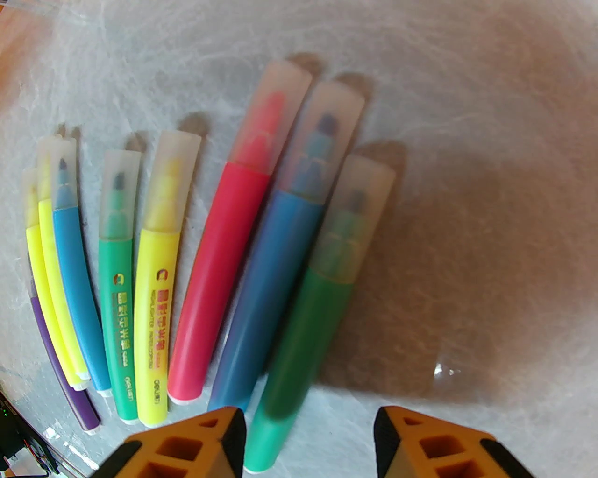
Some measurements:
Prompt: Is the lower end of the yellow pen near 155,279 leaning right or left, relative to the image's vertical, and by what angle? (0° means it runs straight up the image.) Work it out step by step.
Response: Ends: lower 152,427; upper 182,131
Result: left by 6 deg

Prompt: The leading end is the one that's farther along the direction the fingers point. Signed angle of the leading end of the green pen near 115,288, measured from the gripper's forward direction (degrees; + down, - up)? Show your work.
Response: Ends: upper 126,150; lower 130,424
Axis, lower to upper (right, down, forward): [0.15, -0.98, -0.11]
Fingers: [0.01, -0.40, 0.91]
Result: -72

